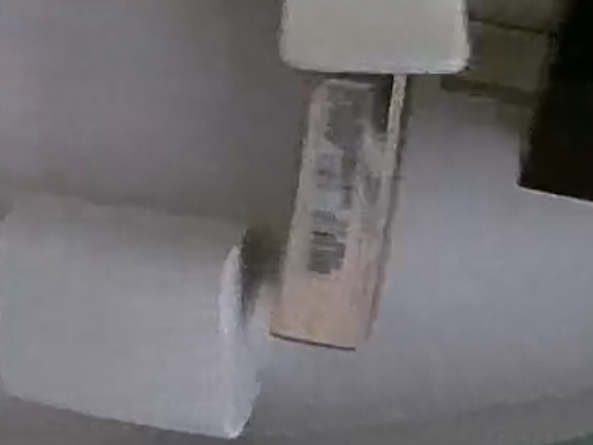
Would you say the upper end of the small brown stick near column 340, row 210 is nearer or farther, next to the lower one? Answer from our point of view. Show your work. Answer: Ends: upper column 360, row 72; lower column 319, row 346
Axis, lower to upper (right, down, forward): x=0.11, y=-0.91, z=-0.40
Result: nearer
